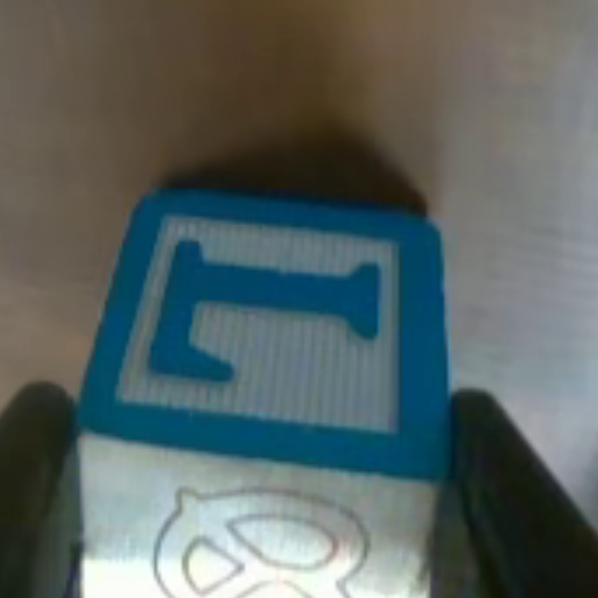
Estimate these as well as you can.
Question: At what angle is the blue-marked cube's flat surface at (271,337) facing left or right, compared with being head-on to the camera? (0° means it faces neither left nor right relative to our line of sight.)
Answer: right by 6°

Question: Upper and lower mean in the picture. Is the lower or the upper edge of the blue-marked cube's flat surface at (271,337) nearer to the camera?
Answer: lower

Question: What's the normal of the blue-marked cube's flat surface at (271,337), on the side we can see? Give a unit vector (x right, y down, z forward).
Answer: (0.08, -0.75, -0.66)

